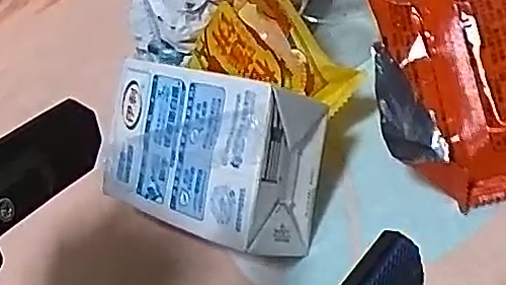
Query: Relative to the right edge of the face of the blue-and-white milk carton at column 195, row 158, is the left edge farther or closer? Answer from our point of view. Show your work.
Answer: Normal (right, down, forward): (-0.68, -0.14, -0.72)
Result: farther
